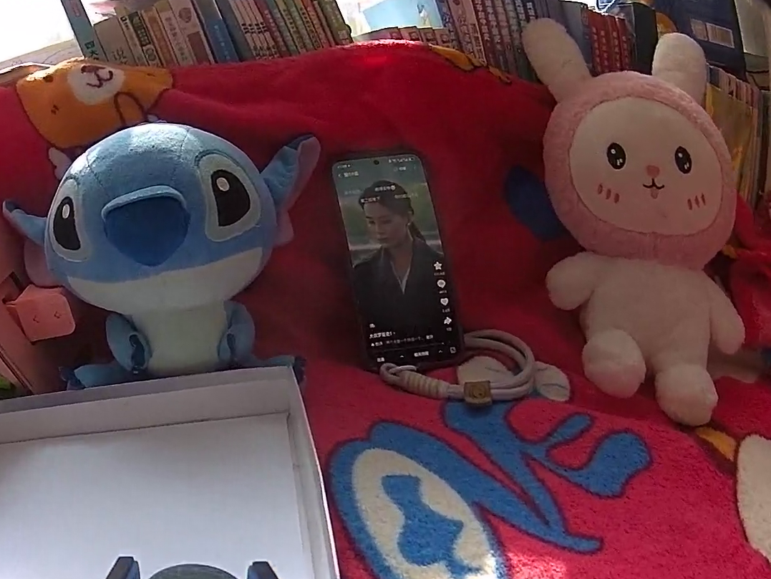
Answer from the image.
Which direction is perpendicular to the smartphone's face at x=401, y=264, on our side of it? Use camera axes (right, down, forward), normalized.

(0.15, -0.12, -0.98)

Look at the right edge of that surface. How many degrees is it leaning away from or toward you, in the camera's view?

Away by 11°.

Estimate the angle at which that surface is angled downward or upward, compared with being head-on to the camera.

Up by 10°.

